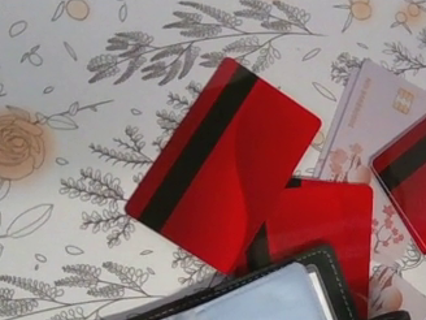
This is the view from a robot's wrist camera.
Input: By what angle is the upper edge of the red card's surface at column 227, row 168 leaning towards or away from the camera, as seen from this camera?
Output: 12° away
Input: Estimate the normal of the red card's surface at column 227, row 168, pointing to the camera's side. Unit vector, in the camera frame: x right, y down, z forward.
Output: [0.15, -0.22, -0.96]
